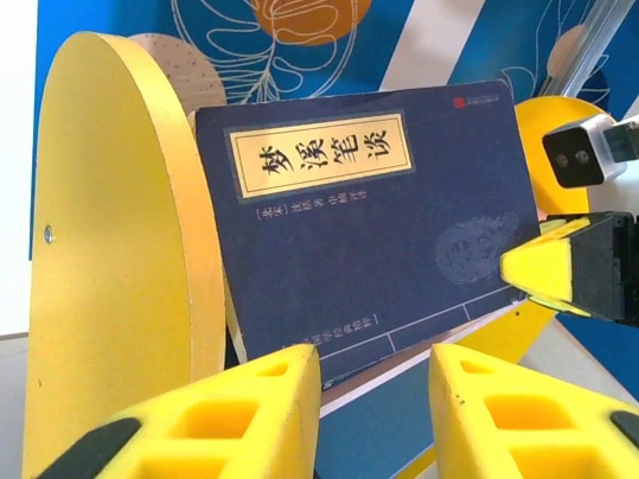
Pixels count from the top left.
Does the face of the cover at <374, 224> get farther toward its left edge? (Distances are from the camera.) No
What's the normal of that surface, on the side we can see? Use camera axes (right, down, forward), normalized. (0.34, -0.05, -0.94)
